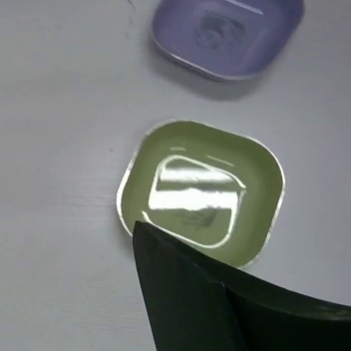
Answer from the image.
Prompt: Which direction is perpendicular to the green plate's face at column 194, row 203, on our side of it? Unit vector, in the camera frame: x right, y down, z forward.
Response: [0.13, -0.31, -0.94]

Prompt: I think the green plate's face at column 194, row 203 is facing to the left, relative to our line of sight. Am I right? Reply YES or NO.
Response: NO

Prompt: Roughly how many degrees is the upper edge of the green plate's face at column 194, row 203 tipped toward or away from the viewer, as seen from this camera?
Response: 14° away from the viewer

